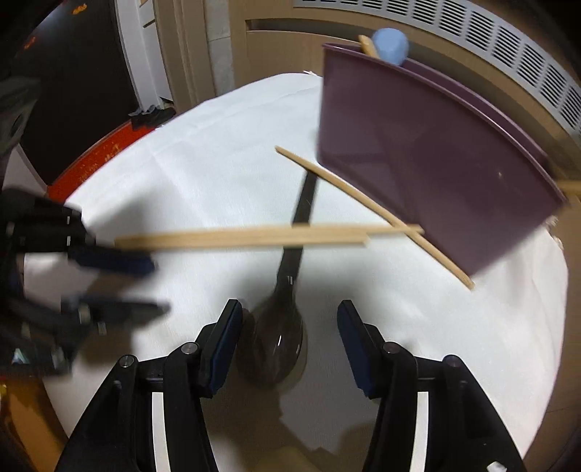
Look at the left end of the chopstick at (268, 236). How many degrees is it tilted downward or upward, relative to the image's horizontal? Down by 3 deg
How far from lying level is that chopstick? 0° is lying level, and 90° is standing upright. 0 deg
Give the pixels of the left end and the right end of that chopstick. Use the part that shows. (115, 246) and (422, 230)
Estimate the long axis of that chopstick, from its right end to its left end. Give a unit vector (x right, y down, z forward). (-1.00, 0.05, -0.05)
